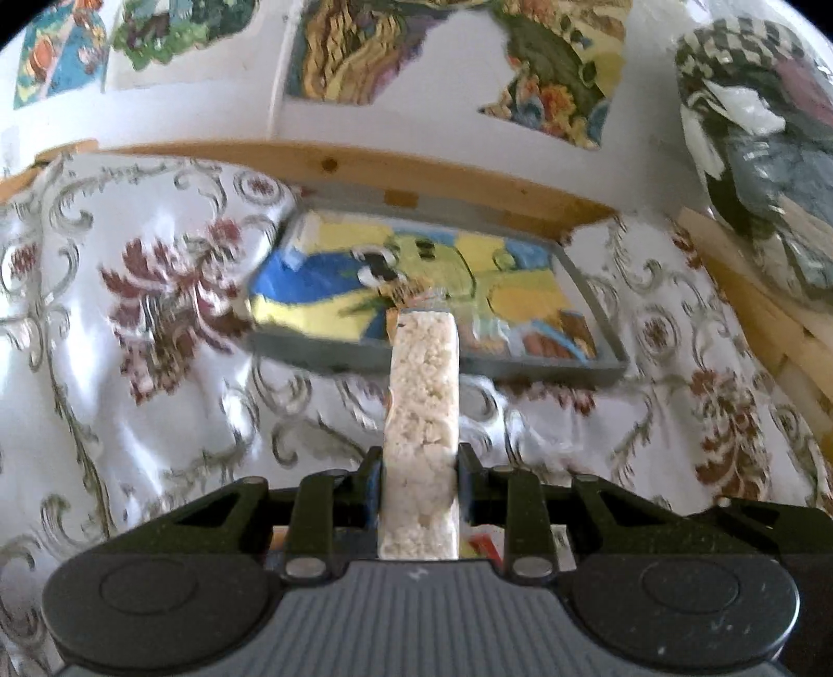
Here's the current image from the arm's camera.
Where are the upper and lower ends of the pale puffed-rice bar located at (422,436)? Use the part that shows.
(428,310) and (415,560)
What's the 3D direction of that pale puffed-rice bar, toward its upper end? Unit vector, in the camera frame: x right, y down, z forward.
x=0.06, y=-0.78, z=0.63
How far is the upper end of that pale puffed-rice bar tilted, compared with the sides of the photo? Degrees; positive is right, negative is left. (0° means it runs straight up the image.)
3
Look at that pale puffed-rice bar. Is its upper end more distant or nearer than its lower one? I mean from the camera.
more distant
